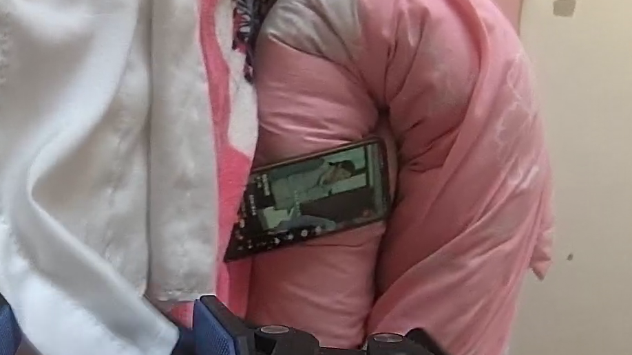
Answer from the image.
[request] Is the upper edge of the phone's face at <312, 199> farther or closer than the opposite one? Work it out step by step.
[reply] Normal (right, down, forward): x=0.35, y=0.23, z=-0.91
Result: Closer
